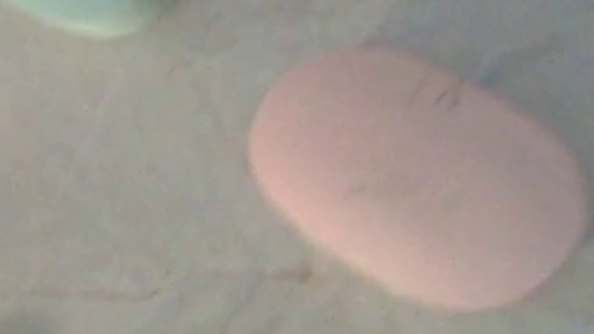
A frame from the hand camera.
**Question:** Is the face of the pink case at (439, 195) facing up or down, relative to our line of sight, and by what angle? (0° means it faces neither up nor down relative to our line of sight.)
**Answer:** 8° up

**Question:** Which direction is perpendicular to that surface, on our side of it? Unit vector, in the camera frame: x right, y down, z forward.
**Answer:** [-0.07, -0.16, -0.98]

